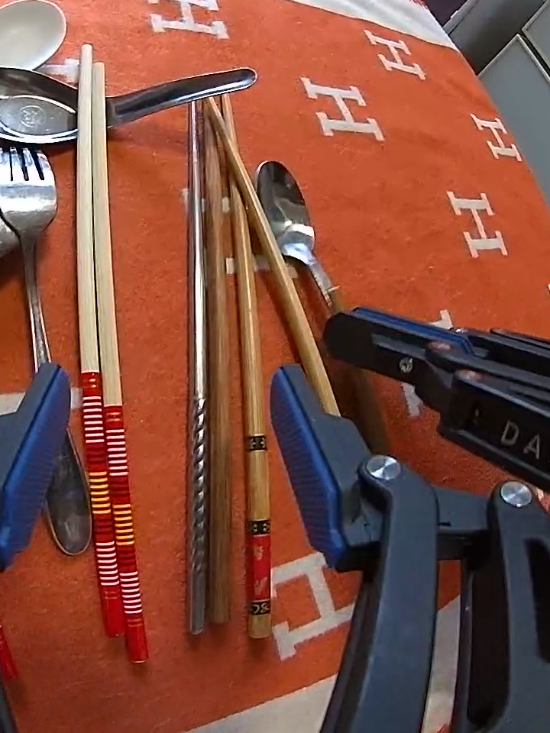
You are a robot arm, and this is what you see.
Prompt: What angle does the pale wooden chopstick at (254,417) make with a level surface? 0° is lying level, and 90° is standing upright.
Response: 0 degrees

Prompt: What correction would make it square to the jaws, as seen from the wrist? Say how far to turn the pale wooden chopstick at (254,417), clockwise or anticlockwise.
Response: turn it clockwise by 1 degree

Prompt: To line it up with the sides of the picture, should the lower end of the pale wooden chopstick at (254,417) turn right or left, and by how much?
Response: turn it left by 3 degrees

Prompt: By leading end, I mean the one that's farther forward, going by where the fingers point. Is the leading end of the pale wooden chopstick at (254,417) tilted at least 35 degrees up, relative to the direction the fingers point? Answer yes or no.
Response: yes

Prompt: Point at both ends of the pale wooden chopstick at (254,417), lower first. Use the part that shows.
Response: (257,638) and (237,193)

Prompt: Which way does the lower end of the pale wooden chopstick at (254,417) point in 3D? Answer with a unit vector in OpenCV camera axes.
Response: (0.08, 0.97, -0.21)

